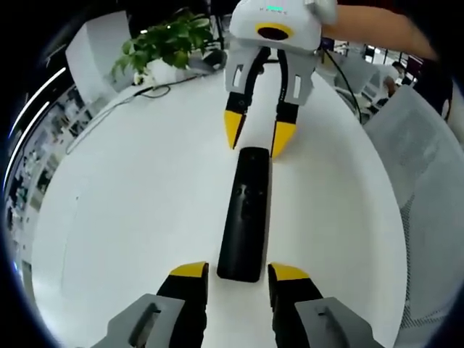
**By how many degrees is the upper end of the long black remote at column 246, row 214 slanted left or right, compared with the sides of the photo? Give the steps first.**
Ends: upper column 255, row 147; lower column 236, row 280
Result: 8° right

